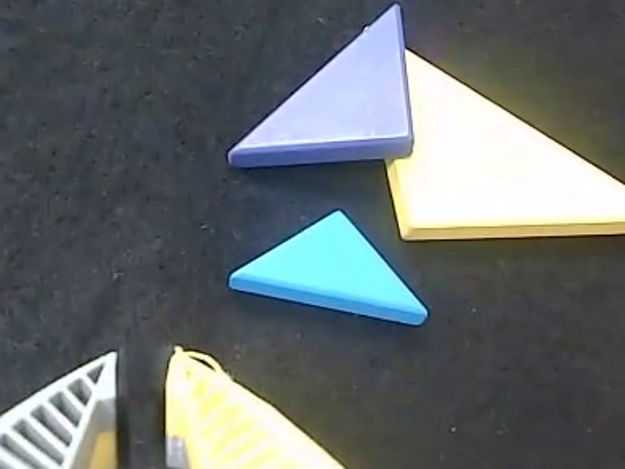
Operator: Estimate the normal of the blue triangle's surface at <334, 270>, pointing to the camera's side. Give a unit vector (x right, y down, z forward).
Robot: x=0.17, y=-0.42, z=-0.89
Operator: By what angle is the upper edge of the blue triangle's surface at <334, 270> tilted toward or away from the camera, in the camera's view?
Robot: 23 degrees away
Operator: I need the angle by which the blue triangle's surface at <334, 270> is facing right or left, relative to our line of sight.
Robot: 12 degrees right
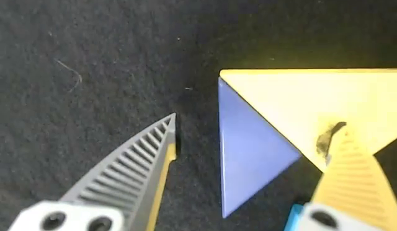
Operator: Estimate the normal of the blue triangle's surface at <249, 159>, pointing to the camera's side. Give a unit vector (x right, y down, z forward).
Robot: x=-0.07, y=0.41, z=-0.91
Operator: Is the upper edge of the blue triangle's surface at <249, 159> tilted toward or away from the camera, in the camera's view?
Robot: toward
